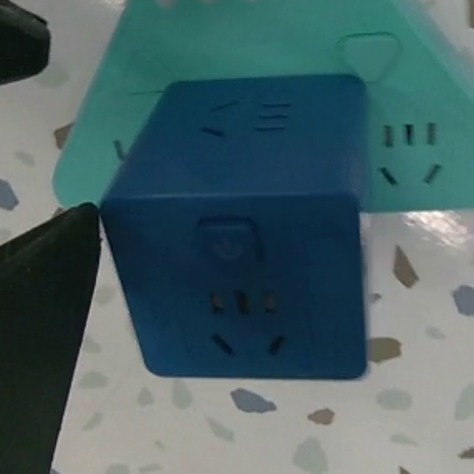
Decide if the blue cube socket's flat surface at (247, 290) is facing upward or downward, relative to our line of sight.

downward

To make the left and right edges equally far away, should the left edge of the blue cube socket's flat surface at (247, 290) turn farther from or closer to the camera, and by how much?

turn it 11 degrees closer to the camera

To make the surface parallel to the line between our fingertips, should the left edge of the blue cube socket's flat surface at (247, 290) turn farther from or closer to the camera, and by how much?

turn it 5 degrees closer to the camera

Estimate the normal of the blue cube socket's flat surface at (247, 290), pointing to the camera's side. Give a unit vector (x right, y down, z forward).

x=-0.16, y=0.61, z=-0.78

